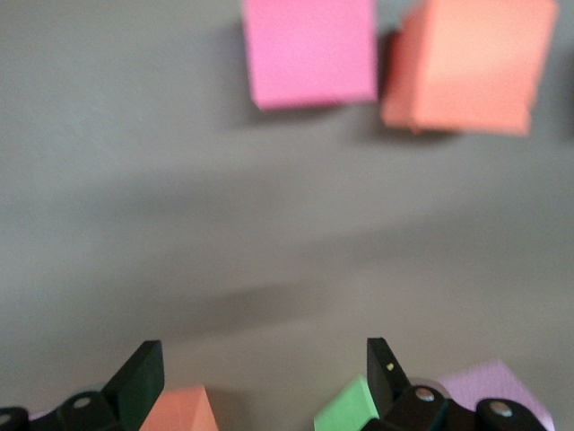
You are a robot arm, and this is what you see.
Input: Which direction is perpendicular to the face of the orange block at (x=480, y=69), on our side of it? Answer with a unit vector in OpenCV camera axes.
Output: [-0.01, 0.30, -0.95]
